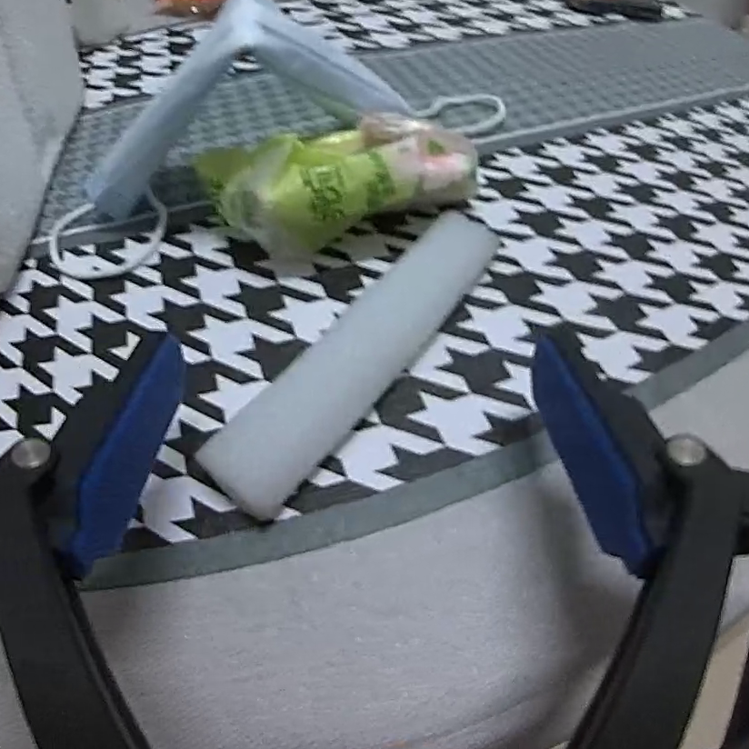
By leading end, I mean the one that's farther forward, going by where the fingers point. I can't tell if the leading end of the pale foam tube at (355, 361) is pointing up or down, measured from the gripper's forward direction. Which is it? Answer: up
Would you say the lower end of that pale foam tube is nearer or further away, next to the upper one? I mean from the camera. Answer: nearer
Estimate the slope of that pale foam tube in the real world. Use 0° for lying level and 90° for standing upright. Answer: 0°
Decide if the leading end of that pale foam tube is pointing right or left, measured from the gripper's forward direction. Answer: right
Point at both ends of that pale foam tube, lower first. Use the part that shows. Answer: (228, 496) and (476, 219)
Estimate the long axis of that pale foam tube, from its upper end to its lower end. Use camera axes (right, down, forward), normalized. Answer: (-0.57, 0.68, -0.46)
